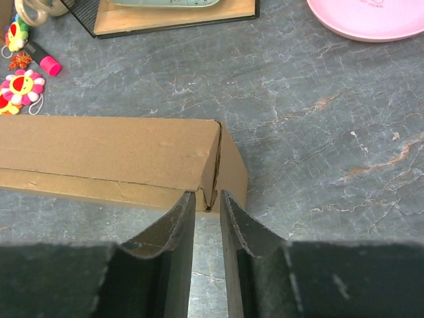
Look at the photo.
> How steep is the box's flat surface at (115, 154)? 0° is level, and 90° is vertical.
15°
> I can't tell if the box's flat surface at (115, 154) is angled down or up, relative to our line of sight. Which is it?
Up
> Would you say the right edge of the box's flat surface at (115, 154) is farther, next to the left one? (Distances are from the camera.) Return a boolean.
False
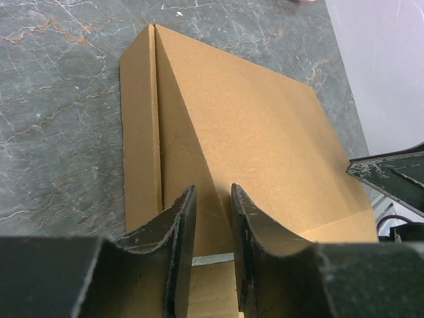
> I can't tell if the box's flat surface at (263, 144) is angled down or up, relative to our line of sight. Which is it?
Up
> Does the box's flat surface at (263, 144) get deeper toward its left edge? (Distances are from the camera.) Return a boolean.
False
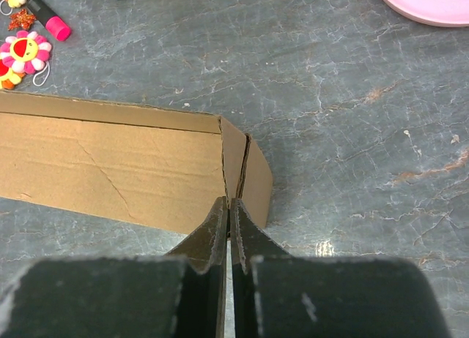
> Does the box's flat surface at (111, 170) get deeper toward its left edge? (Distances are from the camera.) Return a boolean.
True
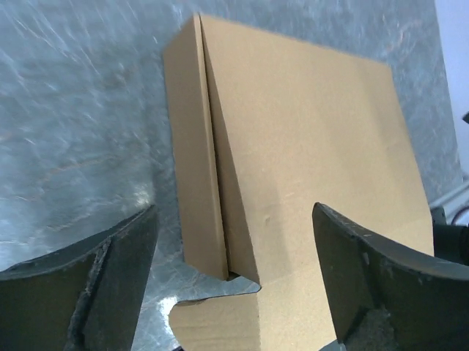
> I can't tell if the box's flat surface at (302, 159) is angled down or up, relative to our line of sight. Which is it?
Up
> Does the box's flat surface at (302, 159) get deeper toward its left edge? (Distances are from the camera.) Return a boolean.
False
